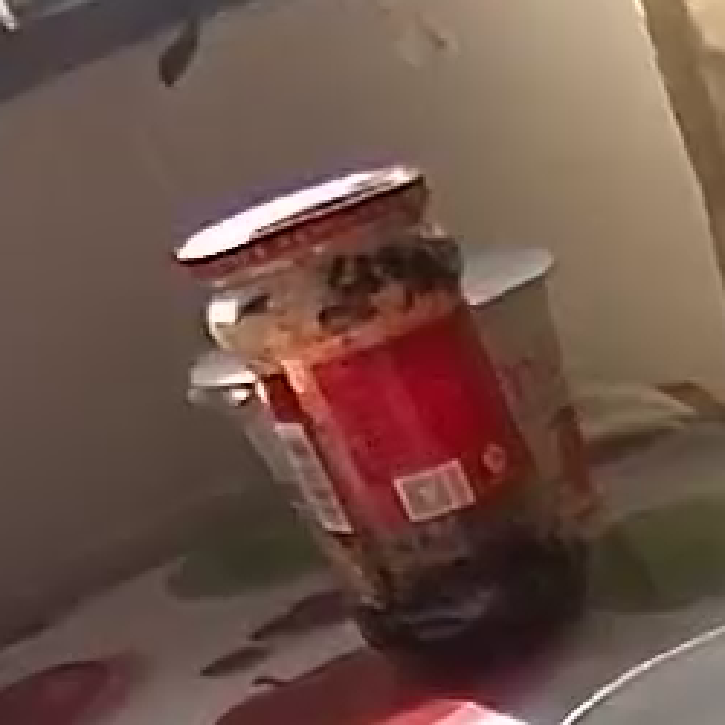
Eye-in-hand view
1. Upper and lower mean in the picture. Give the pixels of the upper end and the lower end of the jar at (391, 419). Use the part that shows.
(281, 196) and (494, 648)
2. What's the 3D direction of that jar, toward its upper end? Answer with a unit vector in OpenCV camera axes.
x=-0.38, y=-0.91, z=-0.18
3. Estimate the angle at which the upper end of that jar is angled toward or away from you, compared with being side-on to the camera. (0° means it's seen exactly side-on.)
12 deg toward
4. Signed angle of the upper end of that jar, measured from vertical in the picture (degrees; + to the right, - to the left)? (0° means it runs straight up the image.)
-25
